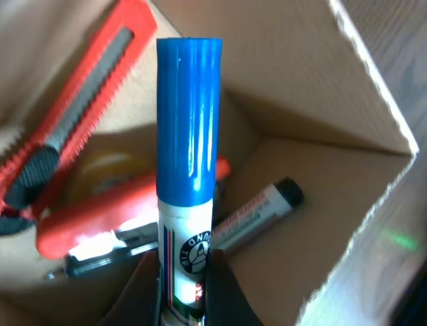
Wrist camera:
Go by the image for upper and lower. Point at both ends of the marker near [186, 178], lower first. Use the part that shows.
[181, 325] and [191, 38]

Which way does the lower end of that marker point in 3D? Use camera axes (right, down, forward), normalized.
[-0.06, 0.96, 0.28]

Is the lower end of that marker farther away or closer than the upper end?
farther away

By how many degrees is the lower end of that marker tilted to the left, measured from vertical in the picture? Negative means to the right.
2

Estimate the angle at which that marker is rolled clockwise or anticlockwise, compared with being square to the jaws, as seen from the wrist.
clockwise by 1°

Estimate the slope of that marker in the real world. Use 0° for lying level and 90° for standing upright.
6°

